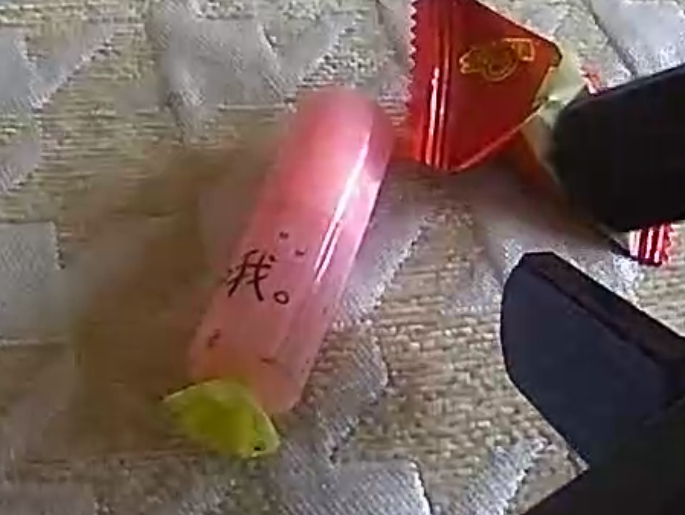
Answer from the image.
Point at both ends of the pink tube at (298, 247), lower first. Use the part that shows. (235, 401) and (357, 91)
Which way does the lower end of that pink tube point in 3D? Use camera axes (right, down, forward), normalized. x=-0.27, y=0.76, z=-0.59
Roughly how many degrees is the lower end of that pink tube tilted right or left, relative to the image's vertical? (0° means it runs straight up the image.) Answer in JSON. {"direction": "left", "degrees": 21}
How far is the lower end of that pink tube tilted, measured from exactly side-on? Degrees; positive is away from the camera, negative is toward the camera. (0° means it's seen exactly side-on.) -37
